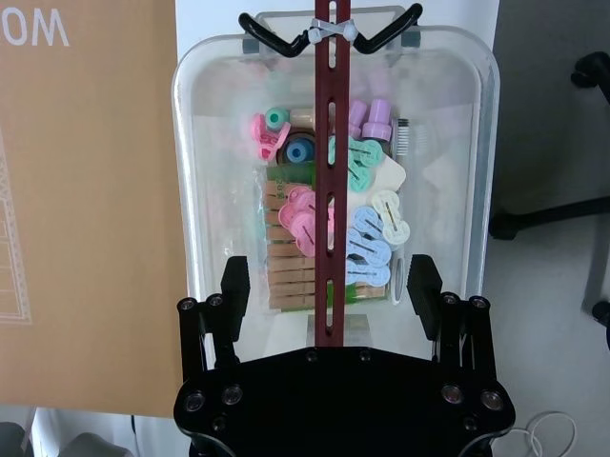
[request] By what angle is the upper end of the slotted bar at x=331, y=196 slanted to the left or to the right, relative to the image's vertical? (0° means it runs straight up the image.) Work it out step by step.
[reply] Ends: upper x=334, y=36; lower x=328, y=346
Result: 1° to the right
